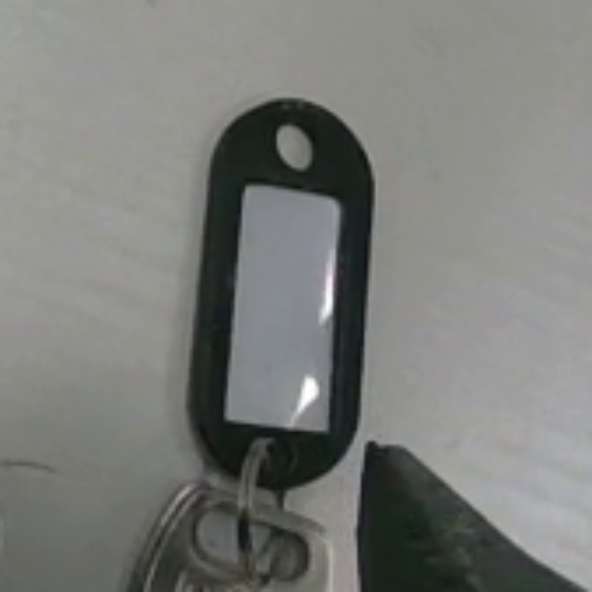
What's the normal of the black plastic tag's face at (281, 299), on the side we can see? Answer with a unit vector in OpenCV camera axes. [0.49, -0.12, -0.86]
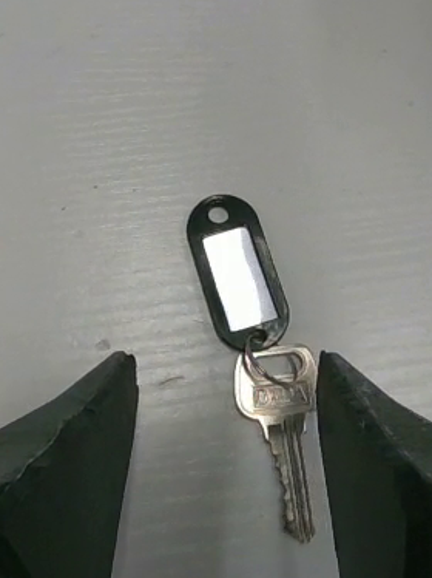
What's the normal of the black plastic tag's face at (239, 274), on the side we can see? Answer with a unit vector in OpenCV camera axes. [0.10, -0.28, -0.96]
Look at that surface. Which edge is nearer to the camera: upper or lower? The lower edge.
